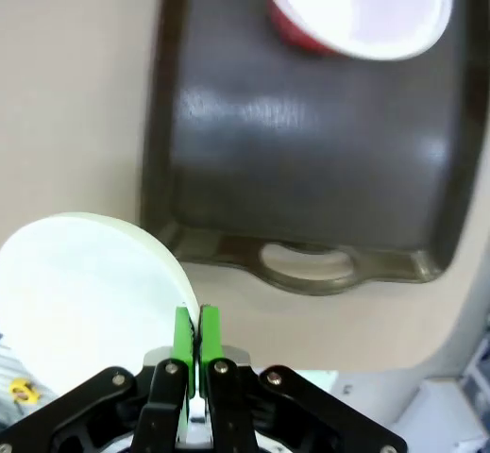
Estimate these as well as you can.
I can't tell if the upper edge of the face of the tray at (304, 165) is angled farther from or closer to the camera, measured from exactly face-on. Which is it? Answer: Closer
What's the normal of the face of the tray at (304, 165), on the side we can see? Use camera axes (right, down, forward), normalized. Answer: x=0.07, y=0.37, z=-0.93
